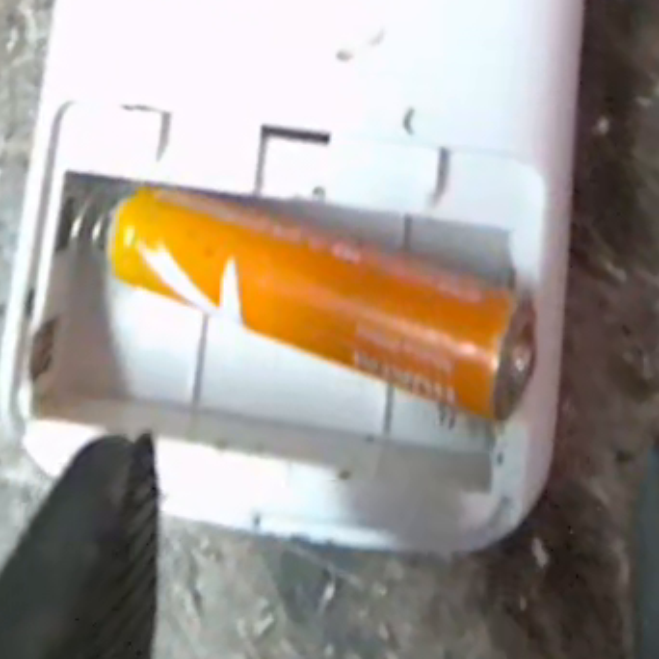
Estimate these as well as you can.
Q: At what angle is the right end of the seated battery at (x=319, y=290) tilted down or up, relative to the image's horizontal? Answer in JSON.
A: {"direction": "down", "degrees": 21}
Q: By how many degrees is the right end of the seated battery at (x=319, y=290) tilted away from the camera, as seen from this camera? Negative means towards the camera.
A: -18
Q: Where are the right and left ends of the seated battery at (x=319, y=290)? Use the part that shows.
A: (x=528, y=369) and (x=114, y=213)
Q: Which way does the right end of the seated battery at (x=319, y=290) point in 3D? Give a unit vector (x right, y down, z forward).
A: (0.91, 0.31, -0.29)
